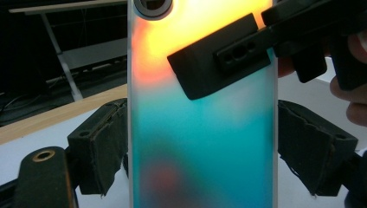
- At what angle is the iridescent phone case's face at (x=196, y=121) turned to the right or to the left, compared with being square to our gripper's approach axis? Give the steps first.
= Normal (right, down, forward): x=0.01, y=-0.07, z=-1.00
Fingers: x=0.00, y=-0.30, z=0.95
Result: 0 degrees
